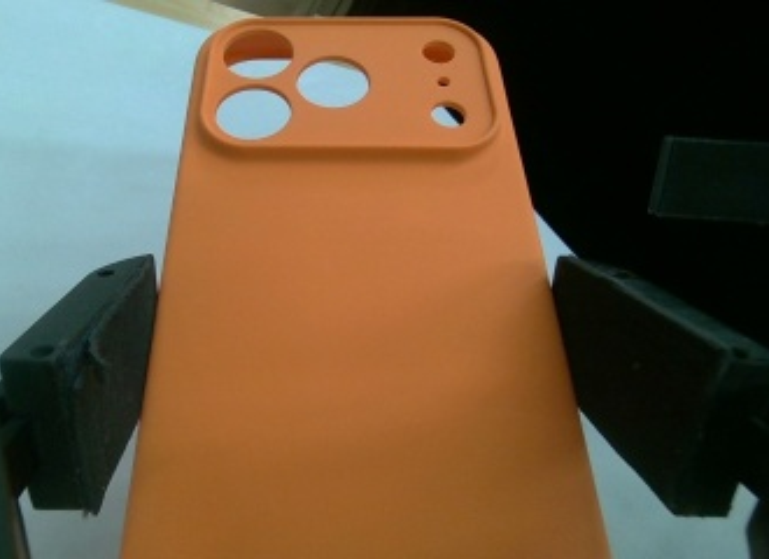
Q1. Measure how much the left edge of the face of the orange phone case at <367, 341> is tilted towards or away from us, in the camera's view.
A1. Towards us by 6°

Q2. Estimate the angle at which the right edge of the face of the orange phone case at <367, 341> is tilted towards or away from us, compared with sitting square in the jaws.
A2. Towards us by 2°

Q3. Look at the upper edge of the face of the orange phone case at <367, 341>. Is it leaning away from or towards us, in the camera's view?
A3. Away from us

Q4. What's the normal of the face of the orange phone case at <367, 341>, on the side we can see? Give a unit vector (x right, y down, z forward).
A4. x=0.12, y=-0.44, z=-0.89

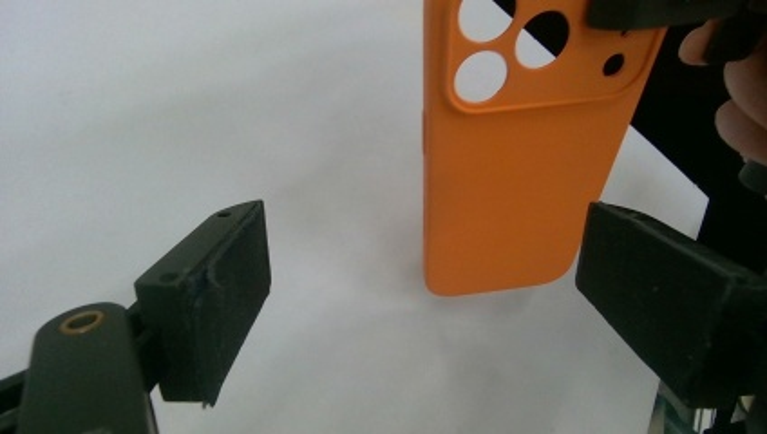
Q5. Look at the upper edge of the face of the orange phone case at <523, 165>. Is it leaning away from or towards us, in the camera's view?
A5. Towards us

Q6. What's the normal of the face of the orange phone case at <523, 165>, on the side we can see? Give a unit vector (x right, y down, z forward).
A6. x=0.12, y=0.67, z=-0.73

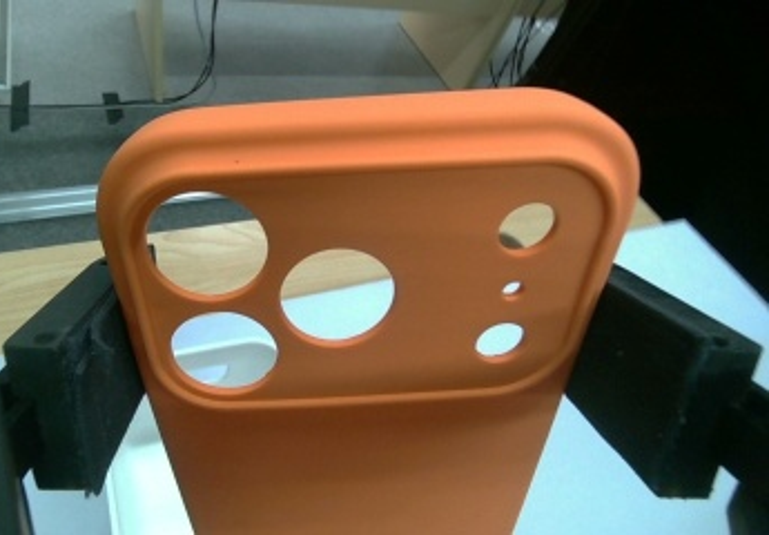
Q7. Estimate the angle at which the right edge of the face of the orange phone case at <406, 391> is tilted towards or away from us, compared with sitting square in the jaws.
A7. Away from us by 1°

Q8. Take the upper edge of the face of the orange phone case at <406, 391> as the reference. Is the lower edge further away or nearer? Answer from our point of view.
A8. Further away

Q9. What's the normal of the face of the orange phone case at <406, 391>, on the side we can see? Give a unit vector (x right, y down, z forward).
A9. x=0.17, y=0.47, z=-0.86

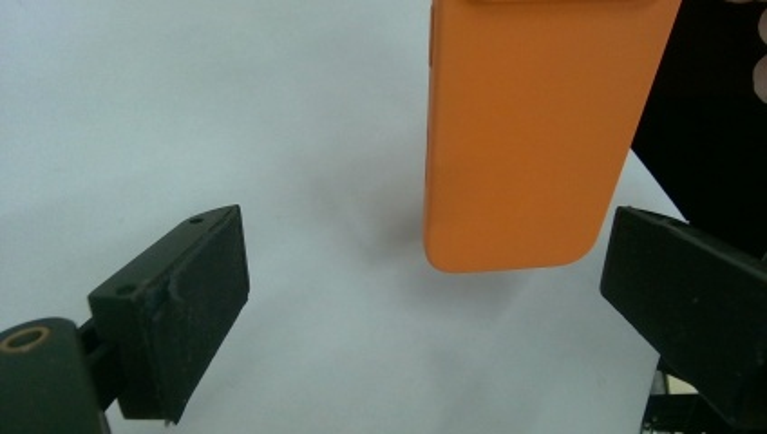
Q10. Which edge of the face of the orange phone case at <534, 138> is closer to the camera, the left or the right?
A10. The left edge

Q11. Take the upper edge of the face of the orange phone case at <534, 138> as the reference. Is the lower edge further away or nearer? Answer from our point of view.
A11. Further away

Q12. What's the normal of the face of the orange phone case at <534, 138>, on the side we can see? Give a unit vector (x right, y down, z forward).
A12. x=0.09, y=0.54, z=-0.84

